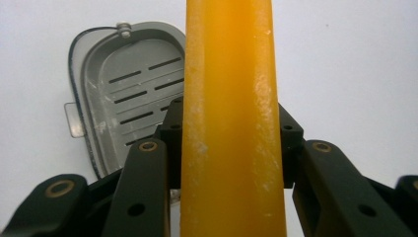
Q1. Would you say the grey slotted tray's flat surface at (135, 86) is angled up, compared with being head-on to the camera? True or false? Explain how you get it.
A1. Normal (right, down, forward): x=-0.01, y=-0.09, z=-1.00
Result: true

